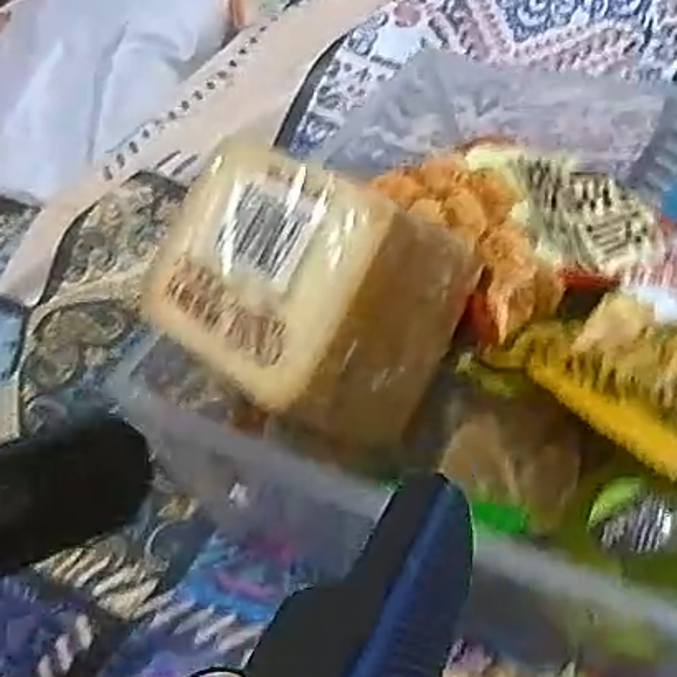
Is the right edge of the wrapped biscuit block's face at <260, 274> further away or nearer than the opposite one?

nearer

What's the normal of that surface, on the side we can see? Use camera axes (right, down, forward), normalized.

[-0.63, -0.30, -0.72]

